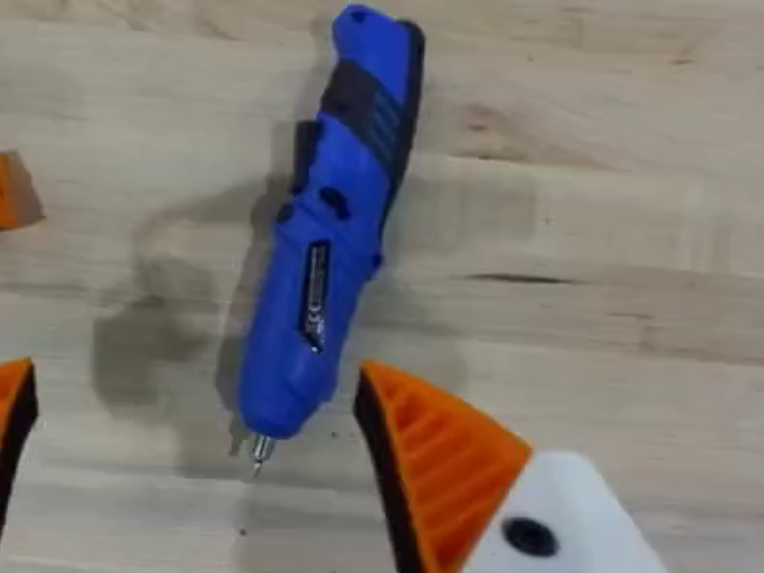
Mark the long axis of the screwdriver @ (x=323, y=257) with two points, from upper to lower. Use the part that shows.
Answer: (x=399, y=14) and (x=254, y=474)
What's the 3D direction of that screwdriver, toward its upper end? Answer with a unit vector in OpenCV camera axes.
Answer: [0.29, -0.95, 0.07]
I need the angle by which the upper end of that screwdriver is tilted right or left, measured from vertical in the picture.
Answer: 18° right
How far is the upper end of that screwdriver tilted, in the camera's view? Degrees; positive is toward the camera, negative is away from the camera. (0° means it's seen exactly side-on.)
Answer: -6
